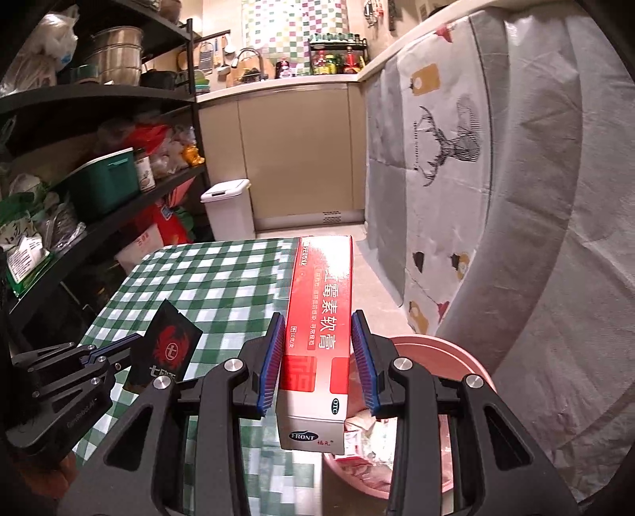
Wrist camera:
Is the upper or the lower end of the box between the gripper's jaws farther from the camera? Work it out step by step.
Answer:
Ends: upper (321, 234); lower (310, 453)
Axis, lower to upper (right, down, forward): x=0.05, y=-0.84, z=0.54
Result: The upper end.
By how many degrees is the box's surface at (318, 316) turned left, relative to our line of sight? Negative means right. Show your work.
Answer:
Normal (right, down, forward): x=-0.16, y=-0.56, z=-0.81
Result: 10
